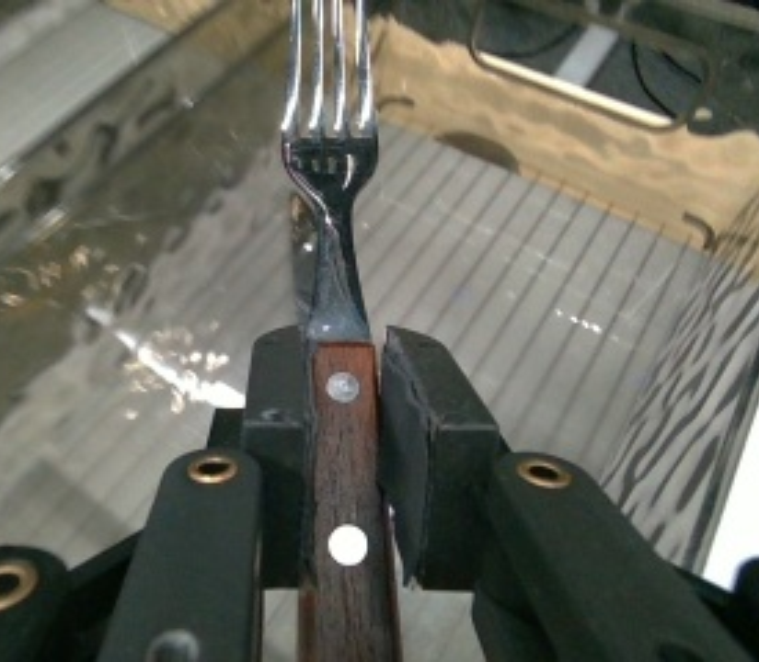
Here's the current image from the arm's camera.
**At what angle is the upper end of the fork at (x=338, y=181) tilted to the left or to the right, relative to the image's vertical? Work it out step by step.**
Ends: upper (x=348, y=1); lower (x=328, y=341)
Result: 3 degrees right.

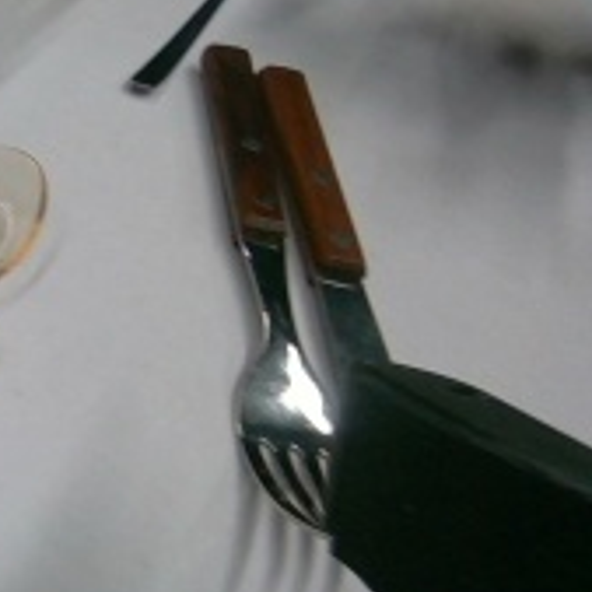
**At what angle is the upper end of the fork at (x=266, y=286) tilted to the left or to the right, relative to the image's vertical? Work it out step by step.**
Ends: upper (x=228, y=42); lower (x=303, y=531)
Result: 9 degrees left.

